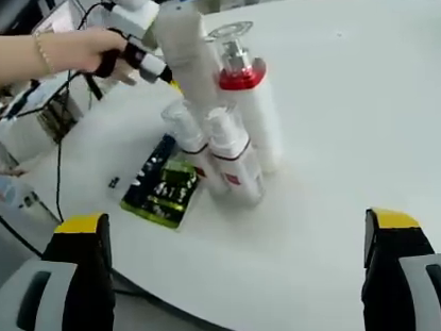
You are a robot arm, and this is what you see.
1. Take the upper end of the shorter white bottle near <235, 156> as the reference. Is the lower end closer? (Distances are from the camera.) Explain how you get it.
Ends: lower <254, 204>; upper <217, 107>
Axis, upper to lower (right, down, forward): (0.31, 0.70, 0.64)
Result: nope
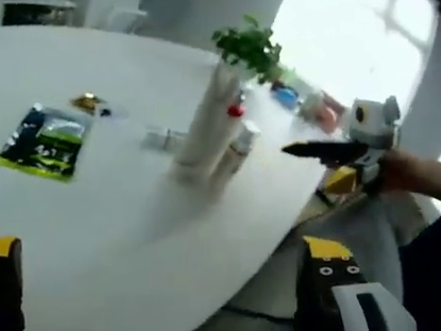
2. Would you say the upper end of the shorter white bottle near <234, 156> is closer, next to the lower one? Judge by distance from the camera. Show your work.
Ends: upper <254, 123>; lower <213, 188>
Axis, lower to upper (right, down, forward): (0.46, -0.73, -0.51)
Result: yep
